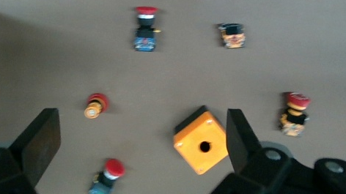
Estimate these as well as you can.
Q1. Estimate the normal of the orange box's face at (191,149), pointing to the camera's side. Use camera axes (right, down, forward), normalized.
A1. [0.02, 0.33, -0.94]

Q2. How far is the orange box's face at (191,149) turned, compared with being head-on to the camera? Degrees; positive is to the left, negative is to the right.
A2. -5

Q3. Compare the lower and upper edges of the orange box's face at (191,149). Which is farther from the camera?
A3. the lower edge

